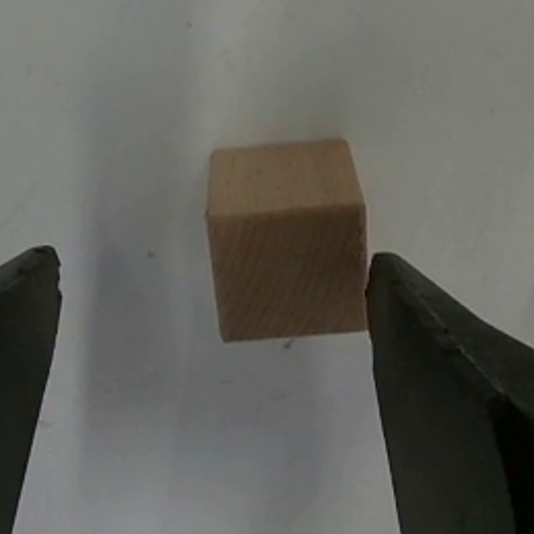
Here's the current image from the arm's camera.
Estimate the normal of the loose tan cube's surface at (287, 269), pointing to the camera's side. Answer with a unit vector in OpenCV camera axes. (-0.02, 0.56, -0.83)
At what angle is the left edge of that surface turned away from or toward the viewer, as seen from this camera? 0°
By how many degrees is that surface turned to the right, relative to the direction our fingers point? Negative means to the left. -2
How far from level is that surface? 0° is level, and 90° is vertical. 3°
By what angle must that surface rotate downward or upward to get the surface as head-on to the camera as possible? turn it up by 34°
